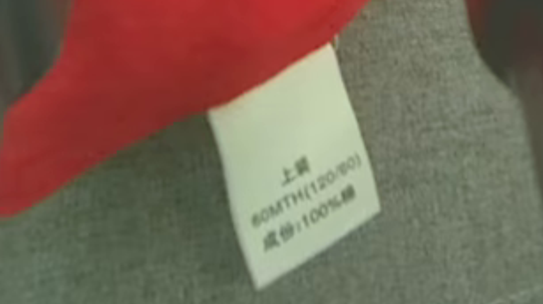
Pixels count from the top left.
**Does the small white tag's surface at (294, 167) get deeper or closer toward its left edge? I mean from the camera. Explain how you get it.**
Normal (right, down, forward): (0.53, 0.08, -0.84)
Result: Closer.

